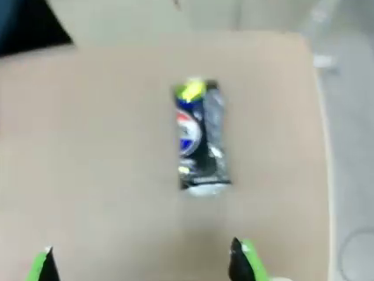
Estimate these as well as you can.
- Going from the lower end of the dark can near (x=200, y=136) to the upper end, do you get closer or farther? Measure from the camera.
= farther
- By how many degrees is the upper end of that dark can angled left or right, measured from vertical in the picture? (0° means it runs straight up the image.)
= left by 5 degrees
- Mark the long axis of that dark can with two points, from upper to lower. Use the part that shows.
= (x=194, y=77) and (x=205, y=194)
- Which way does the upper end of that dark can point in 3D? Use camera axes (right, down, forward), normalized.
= [-0.08, -0.97, 0.23]
